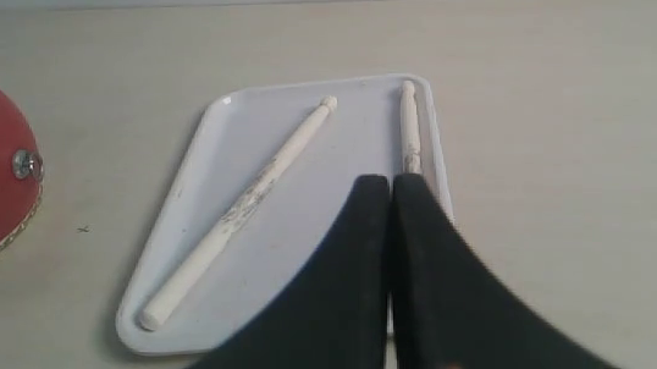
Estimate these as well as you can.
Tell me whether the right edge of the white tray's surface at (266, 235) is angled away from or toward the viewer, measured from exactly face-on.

toward the viewer

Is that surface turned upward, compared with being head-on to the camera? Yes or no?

yes

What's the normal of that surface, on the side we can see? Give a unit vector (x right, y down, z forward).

(-0.14, -0.75, -0.64)

